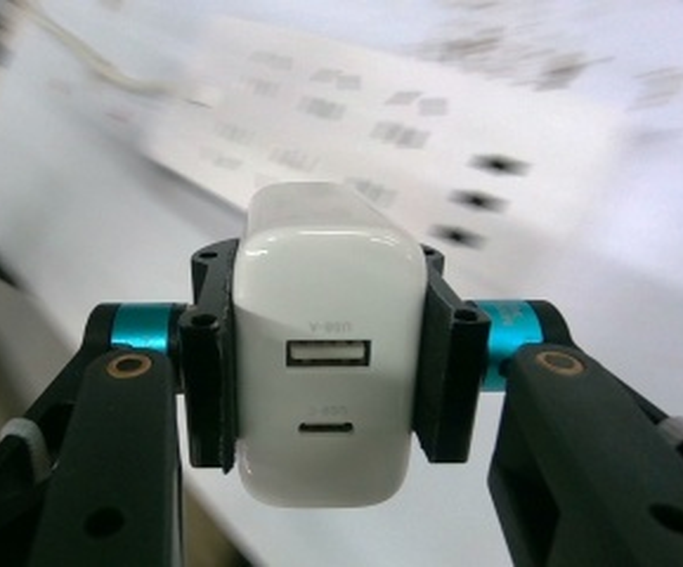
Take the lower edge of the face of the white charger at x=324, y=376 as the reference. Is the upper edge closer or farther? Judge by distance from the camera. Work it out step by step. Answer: Normal (right, down, forward): (0.14, 0.29, -0.95)
Result: closer
